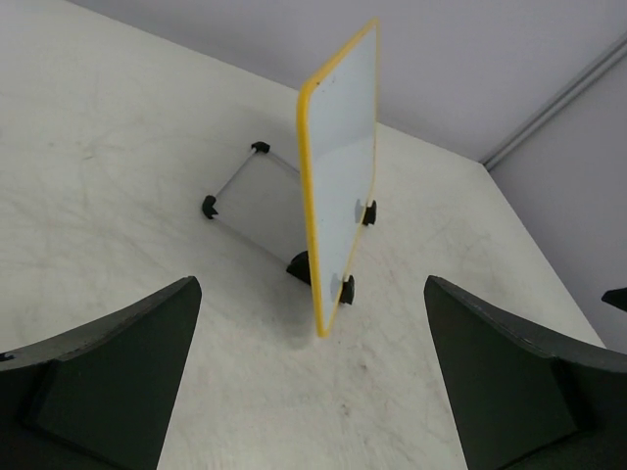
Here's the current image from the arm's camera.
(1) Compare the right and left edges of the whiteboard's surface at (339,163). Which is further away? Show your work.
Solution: Normal (right, down, forward): x=0.96, y=0.10, z=-0.26
Result: the right edge
